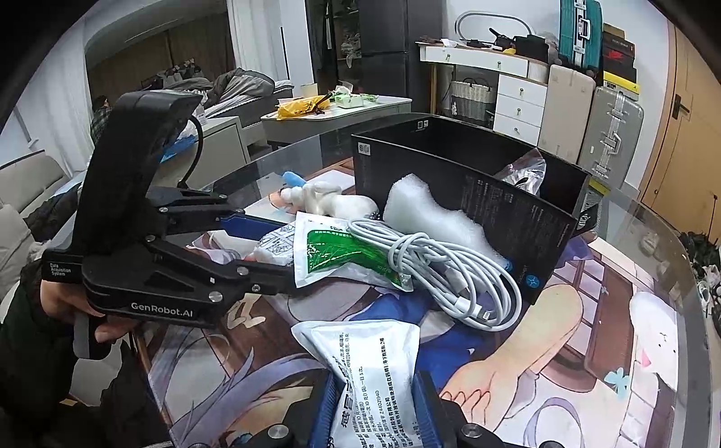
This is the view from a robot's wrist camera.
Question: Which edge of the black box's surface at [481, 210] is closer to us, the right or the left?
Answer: Right.

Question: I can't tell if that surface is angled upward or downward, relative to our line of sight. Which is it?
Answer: Down.

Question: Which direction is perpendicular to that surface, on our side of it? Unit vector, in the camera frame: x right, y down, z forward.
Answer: x=-0.71, y=0.41, z=-0.58

